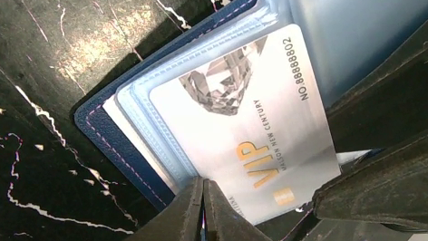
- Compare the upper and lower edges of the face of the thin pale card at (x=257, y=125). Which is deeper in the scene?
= the lower edge
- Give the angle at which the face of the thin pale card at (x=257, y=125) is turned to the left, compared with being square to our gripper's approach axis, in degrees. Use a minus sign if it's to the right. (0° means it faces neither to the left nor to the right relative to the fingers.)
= -8
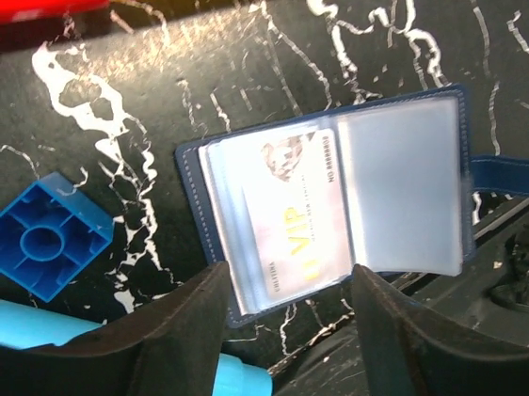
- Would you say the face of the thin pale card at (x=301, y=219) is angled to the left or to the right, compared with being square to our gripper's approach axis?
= to the right
